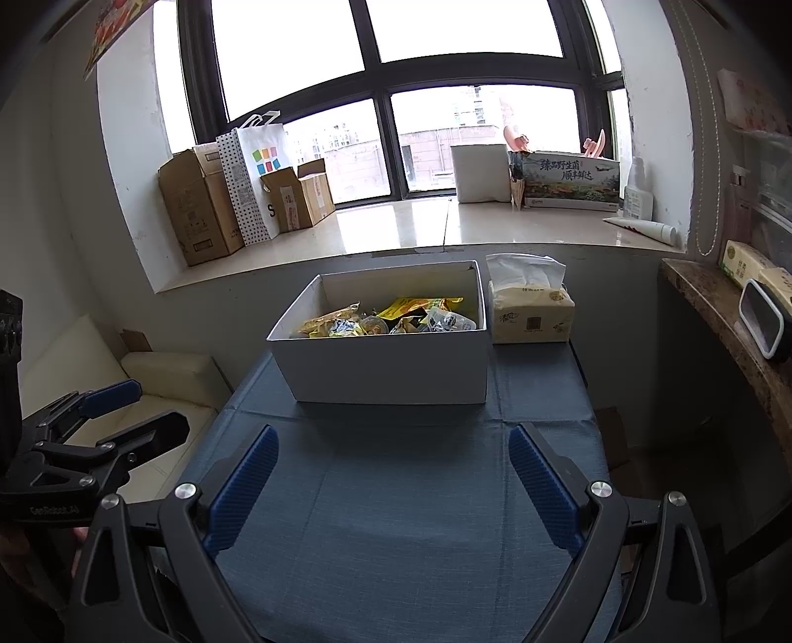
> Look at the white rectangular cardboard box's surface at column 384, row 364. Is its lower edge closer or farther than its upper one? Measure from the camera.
Farther
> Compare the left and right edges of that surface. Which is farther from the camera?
The left edge
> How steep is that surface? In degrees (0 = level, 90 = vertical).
90°
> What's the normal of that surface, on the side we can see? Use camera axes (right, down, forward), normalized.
(-0.15, 0.55, -0.82)
